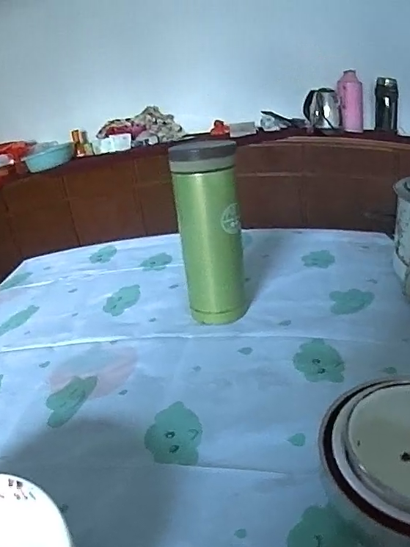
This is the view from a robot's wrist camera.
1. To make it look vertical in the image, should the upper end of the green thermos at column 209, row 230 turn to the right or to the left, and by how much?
turn it 5° to the right
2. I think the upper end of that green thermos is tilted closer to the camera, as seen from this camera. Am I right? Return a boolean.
true
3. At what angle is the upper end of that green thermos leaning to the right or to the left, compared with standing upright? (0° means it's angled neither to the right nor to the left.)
2° to the right
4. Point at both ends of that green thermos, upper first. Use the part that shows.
column 201, row 137 and column 218, row 325
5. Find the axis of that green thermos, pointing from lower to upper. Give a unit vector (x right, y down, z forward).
x=-0.10, y=-0.91, z=-0.40
